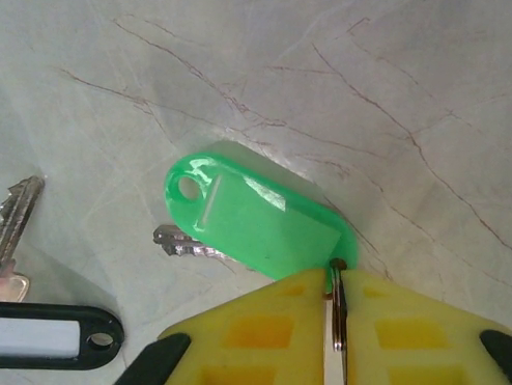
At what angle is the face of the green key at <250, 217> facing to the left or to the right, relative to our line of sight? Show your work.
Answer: Normal (right, down, forward): x=-0.41, y=0.27, z=-0.87
Result: 26 deg left
